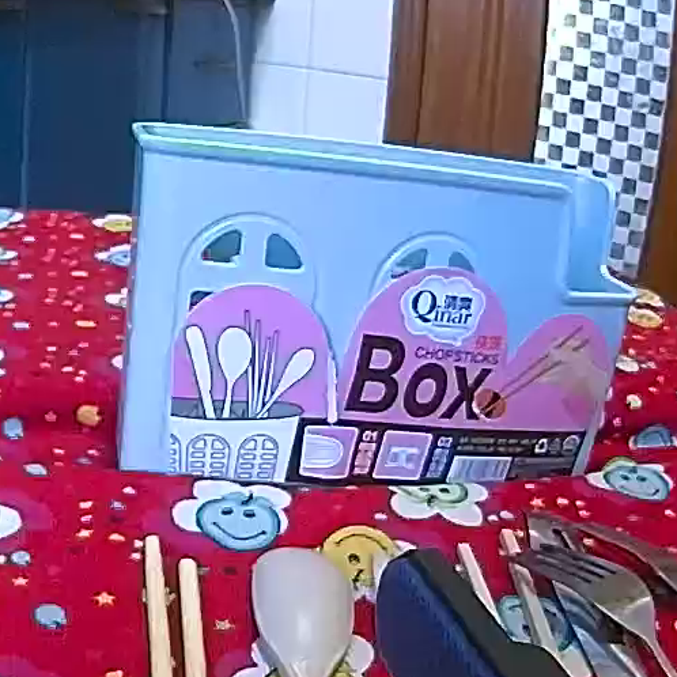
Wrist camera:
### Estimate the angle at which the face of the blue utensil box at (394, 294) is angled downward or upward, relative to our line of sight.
Down by 17°.

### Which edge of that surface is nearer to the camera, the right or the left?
Left.

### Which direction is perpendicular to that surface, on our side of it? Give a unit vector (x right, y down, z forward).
[0.26, 0.32, -0.91]

